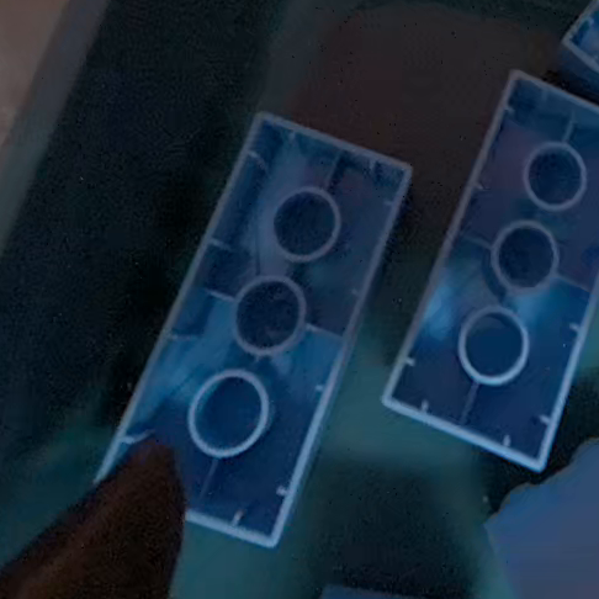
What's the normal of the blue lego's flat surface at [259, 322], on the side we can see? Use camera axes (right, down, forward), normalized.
(-0.10, -0.02, -1.00)
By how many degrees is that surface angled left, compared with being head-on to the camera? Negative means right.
8
